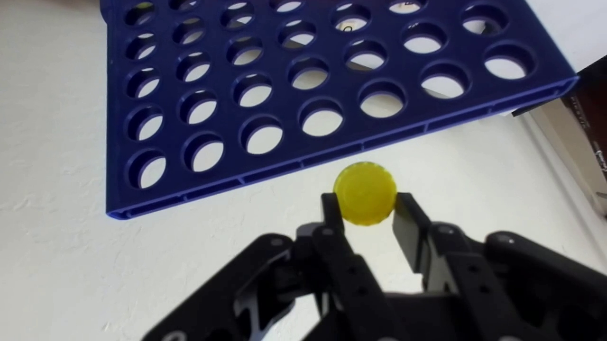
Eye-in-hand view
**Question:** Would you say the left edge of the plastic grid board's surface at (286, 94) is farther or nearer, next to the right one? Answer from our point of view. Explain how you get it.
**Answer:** Normal (right, down, forward): (-0.20, -0.37, -0.91)
Result: Farther.

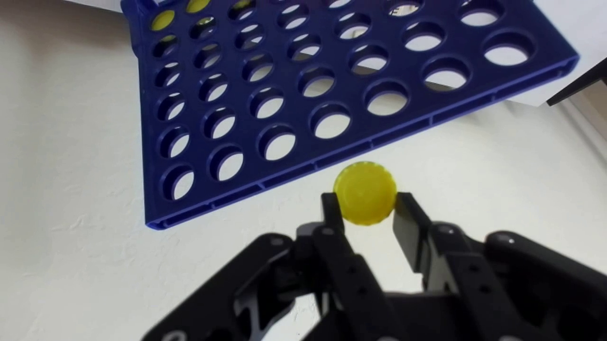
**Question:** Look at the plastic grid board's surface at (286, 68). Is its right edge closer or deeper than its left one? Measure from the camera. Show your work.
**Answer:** Normal (right, down, forward): (-0.32, -0.38, -0.87)
Result: Closer.

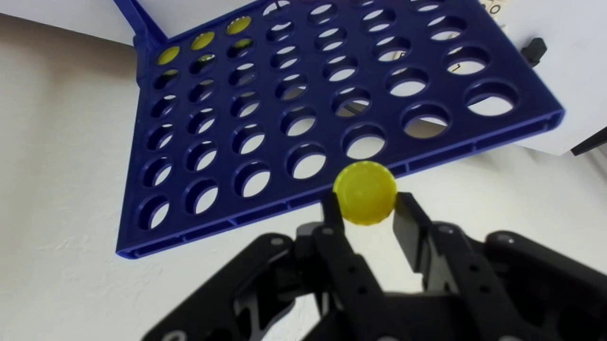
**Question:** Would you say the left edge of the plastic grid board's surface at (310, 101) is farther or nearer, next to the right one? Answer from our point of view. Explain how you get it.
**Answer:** Normal (right, down, forward): (-0.34, -0.48, -0.81)
Result: Farther.

